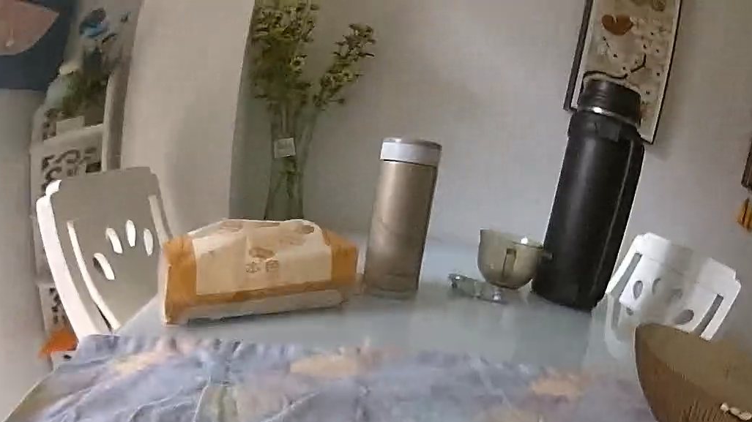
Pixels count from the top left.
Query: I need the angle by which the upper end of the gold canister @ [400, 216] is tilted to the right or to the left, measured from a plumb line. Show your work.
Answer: Ends: upper [417, 139]; lower [384, 295]
Axis, lower to upper (right, down, forward): (0.17, -0.98, -0.09)
Up: (0.13, -0.99, -0.10)
Result: To the right by 2 degrees.
